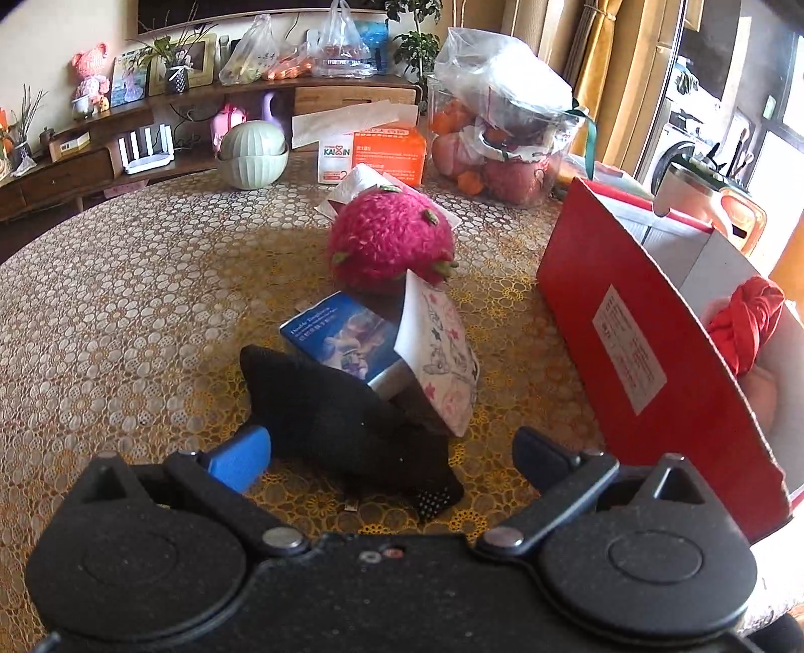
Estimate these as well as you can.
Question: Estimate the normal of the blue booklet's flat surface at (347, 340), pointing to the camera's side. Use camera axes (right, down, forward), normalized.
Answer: x=-0.04, y=-0.74, z=-0.67

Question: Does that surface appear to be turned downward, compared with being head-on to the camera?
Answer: no

